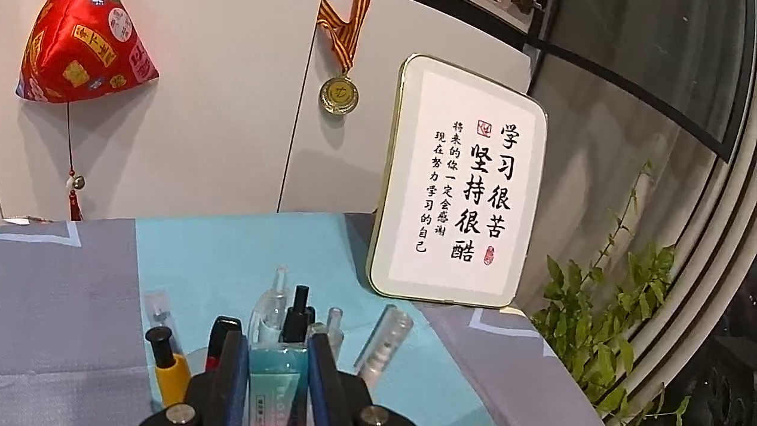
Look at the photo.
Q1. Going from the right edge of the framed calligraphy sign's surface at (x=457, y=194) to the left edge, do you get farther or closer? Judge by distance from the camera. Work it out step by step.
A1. Normal (right, down, forward): [0.32, 0.11, -0.94]
Result: closer

